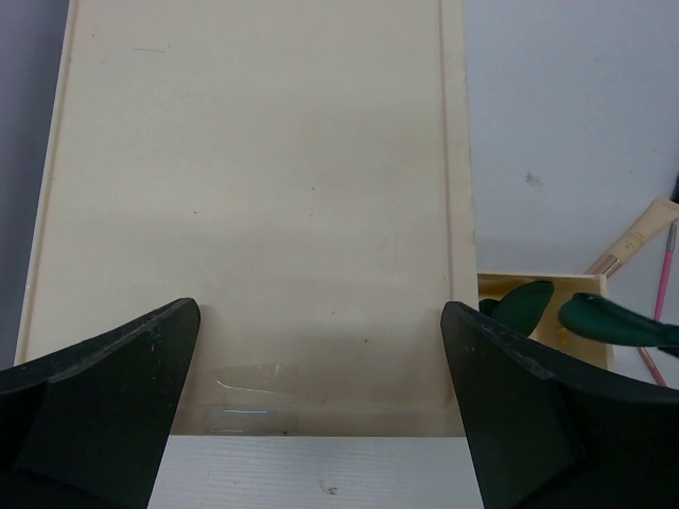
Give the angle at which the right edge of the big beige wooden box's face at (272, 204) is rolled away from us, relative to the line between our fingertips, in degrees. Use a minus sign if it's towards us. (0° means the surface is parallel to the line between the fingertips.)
1
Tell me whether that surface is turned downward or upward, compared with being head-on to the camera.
up
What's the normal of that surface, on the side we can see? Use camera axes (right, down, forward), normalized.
[0.03, -0.18, -0.98]
